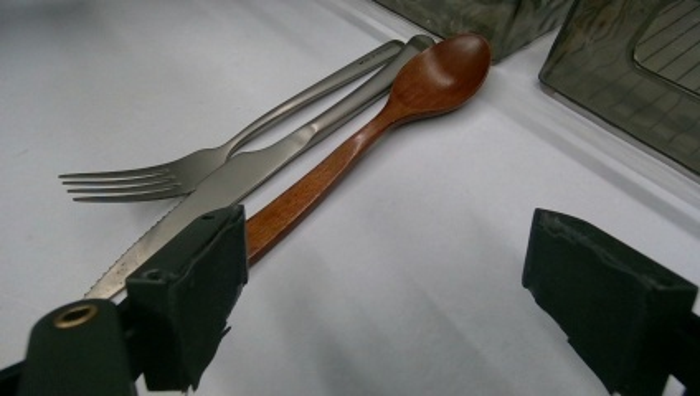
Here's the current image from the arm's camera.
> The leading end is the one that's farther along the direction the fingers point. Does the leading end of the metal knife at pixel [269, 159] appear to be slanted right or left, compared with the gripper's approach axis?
Right.
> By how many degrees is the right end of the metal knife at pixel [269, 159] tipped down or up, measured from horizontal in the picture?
34° up.
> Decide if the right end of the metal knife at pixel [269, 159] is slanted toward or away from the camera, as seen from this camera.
Away.
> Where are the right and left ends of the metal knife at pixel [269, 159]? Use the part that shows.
[436, 46] and [78, 289]
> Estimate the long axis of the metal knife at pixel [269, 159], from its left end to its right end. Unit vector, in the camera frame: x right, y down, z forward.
[0.71, -0.58, 0.38]
